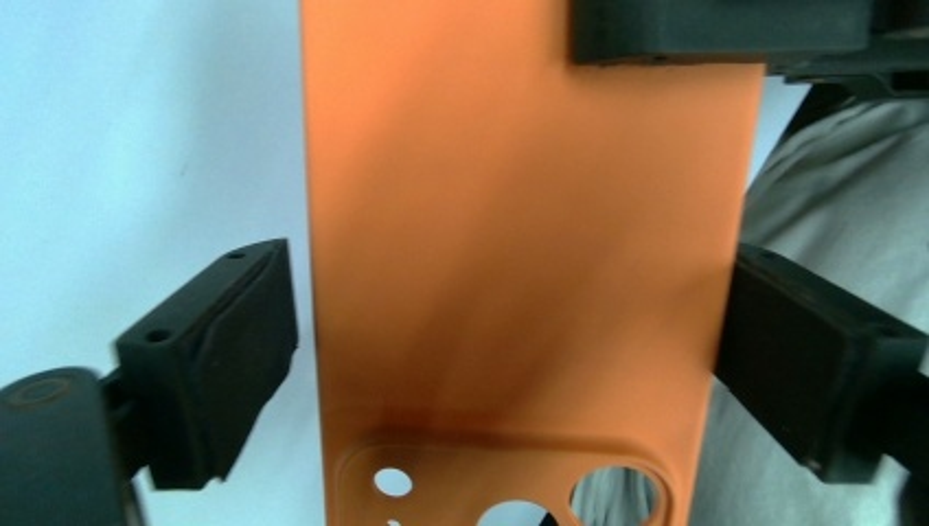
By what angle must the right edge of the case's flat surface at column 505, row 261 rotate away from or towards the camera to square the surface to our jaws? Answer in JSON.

{"turn": "away", "degrees": 2}

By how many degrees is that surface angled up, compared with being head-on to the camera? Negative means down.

-14

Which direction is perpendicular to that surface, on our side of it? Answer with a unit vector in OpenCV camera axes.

x=-0.03, y=0.25, z=-0.97

